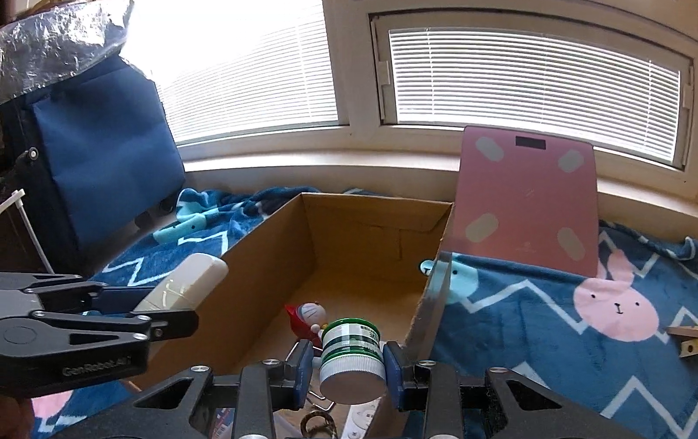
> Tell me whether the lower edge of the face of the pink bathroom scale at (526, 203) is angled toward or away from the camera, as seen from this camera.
Toward the camera
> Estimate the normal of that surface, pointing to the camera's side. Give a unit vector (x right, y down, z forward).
[-0.36, -0.37, -0.86]
